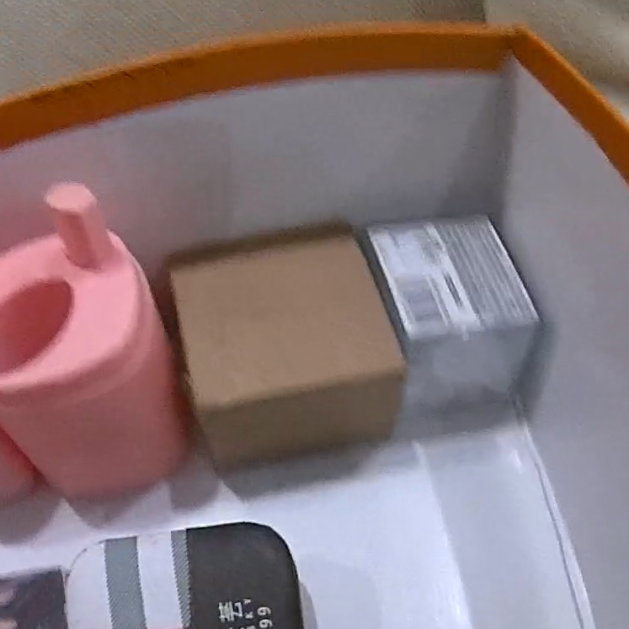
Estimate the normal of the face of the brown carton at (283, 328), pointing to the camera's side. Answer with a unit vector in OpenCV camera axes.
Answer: (0.02, -0.60, -0.80)
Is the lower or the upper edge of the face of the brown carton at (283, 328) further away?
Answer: upper
